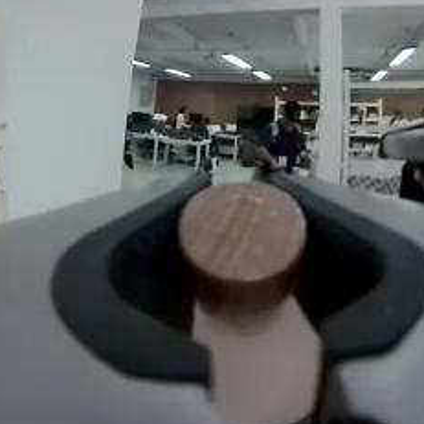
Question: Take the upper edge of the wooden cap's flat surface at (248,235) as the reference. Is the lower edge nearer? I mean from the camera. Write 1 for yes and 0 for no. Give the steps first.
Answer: Normal (right, down, forward): (-0.16, -0.48, -0.86)
Result: 1

